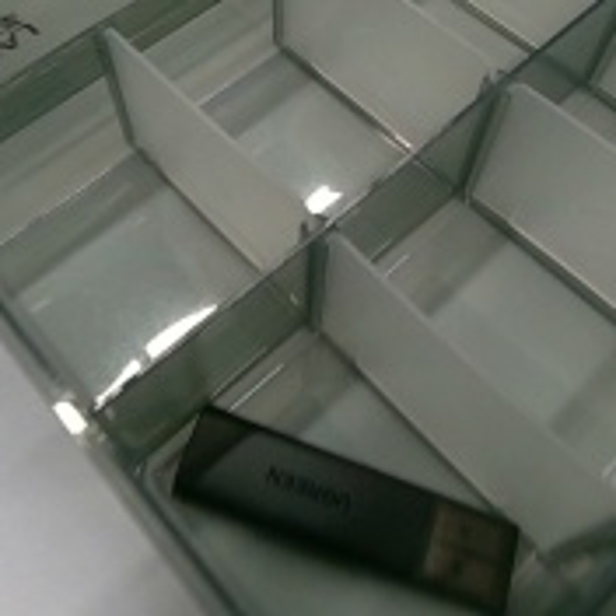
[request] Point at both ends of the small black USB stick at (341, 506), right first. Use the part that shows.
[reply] (514, 573) and (184, 444)
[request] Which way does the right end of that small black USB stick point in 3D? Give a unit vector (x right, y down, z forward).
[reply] (0.94, 0.32, -0.08)
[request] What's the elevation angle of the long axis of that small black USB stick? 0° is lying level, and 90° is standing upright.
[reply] 2 deg
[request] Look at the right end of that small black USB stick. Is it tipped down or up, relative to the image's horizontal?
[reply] Down
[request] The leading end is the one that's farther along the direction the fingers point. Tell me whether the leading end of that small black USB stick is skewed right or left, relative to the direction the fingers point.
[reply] Left
